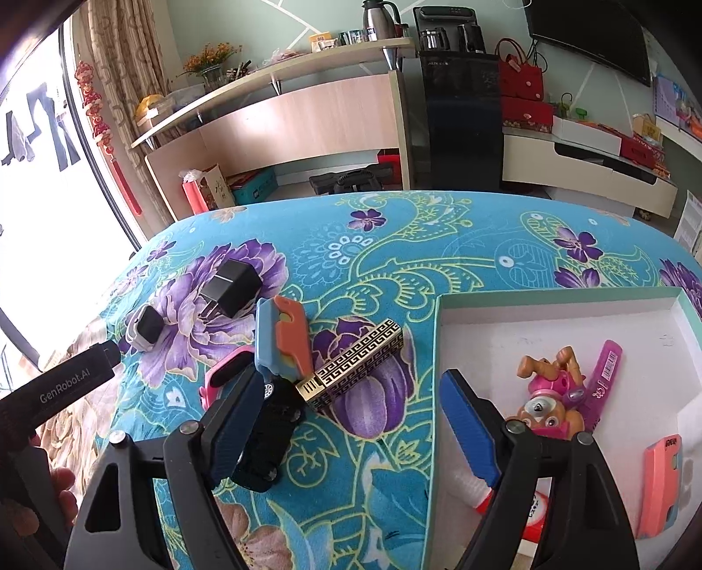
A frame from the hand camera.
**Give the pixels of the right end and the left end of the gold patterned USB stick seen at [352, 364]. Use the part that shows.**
[399, 326] and [305, 401]

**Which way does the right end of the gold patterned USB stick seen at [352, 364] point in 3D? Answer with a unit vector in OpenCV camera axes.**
[0.77, -0.54, 0.36]

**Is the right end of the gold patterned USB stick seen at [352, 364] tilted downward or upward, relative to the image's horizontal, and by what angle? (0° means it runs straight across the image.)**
Up by 39 degrees

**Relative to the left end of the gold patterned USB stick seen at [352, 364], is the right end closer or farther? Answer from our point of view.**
Farther

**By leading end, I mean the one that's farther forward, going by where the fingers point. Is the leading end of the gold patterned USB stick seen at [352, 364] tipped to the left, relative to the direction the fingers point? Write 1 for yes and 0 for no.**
0

